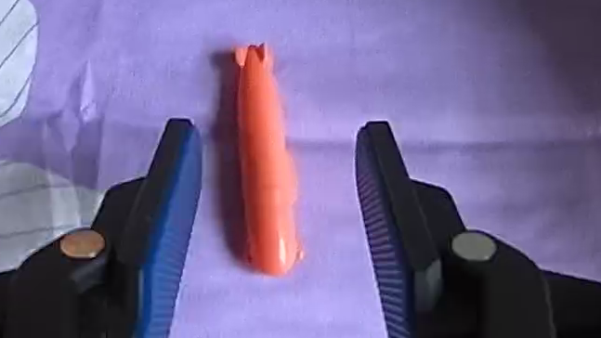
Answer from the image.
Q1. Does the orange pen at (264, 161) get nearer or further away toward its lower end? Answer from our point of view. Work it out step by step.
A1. Ends: lower (277, 275); upper (253, 45)
Axis, upper to lower (right, down, forward): x=0.12, y=0.97, z=-0.22
Result: Nearer

